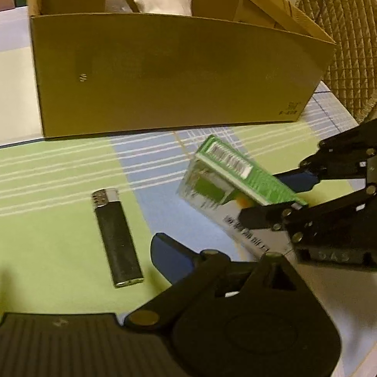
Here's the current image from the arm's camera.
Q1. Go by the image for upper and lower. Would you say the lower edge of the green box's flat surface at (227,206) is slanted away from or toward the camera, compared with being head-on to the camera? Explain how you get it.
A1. Normal (right, down, forward): [-0.49, 0.60, -0.63]
Result: away from the camera

